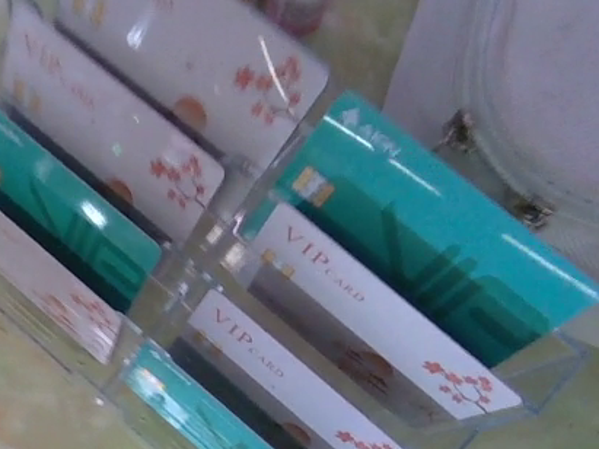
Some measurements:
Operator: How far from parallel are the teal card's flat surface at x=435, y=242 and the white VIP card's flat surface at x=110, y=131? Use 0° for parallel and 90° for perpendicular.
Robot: 5°
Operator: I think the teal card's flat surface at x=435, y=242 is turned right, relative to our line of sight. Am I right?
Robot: nope
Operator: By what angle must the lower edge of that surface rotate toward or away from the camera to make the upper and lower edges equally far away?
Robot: turn it toward the camera by 24°
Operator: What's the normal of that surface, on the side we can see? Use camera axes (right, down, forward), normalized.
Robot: x=-0.32, y=0.38, z=-0.87
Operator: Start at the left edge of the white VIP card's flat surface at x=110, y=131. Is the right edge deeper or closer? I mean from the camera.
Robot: closer
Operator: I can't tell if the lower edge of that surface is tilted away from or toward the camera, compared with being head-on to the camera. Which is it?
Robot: away
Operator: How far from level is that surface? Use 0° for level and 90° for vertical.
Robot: 59°
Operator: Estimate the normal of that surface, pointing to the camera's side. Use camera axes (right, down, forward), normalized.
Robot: x=-0.38, y=0.42, z=-0.82
